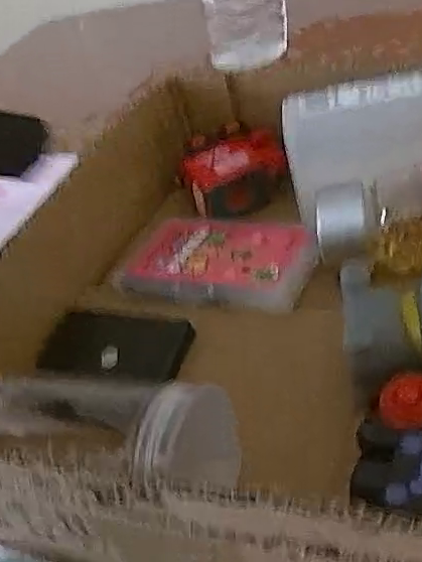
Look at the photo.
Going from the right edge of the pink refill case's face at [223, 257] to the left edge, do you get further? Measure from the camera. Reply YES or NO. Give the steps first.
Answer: Normal (right, down, forward): x=-0.21, y=-0.80, z=-0.56
Result: YES
